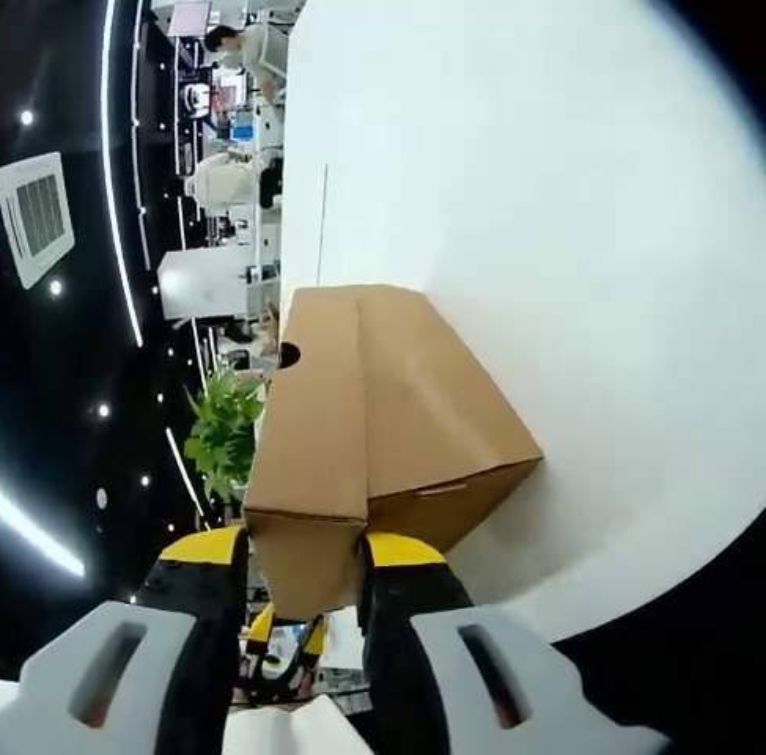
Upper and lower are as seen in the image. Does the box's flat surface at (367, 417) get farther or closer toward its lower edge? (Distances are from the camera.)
closer
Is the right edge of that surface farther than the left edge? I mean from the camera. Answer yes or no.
yes
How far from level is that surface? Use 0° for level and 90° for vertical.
89°
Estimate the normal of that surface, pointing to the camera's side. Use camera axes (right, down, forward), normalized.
[0.22, -0.76, -0.61]
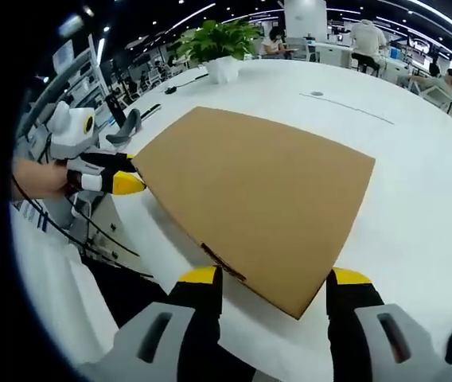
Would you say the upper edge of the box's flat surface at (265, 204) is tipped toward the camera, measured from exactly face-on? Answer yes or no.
no
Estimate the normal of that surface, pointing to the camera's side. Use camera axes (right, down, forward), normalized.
[-0.29, -0.58, -0.76]
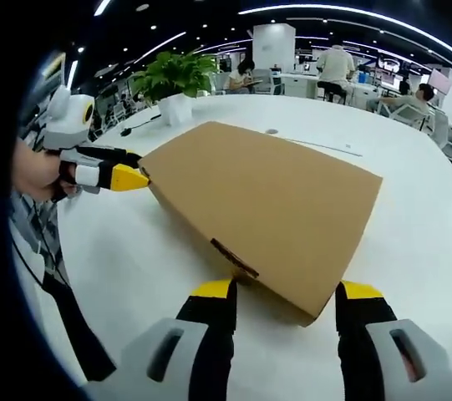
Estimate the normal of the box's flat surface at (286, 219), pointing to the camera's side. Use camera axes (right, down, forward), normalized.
[-0.25, -0.70, -0.66]
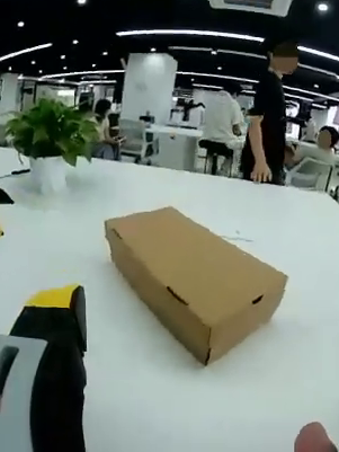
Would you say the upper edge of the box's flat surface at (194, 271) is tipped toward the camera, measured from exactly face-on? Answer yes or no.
no
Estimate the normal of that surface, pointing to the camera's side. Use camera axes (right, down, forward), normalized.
[0.06, -0.89, -0.45]
